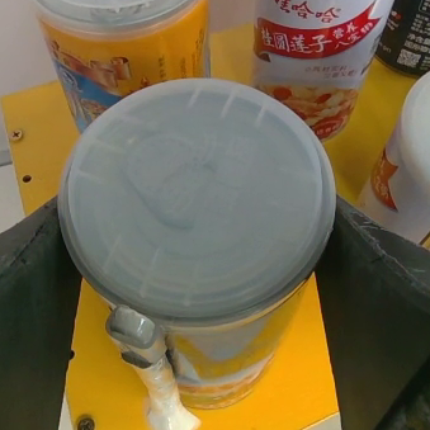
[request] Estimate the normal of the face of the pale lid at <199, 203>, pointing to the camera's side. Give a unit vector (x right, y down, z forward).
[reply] x=0.02, y=-0.42, z=-0.91
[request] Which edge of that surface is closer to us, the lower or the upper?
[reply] The lower edge
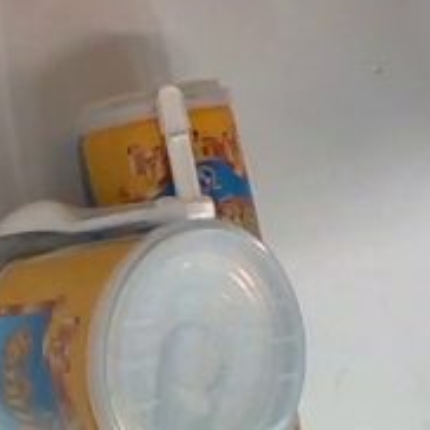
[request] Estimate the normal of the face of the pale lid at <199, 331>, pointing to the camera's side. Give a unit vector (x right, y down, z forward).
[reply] x=0.51, y=-0.05, z=-0.86
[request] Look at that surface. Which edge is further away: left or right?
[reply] The right edge
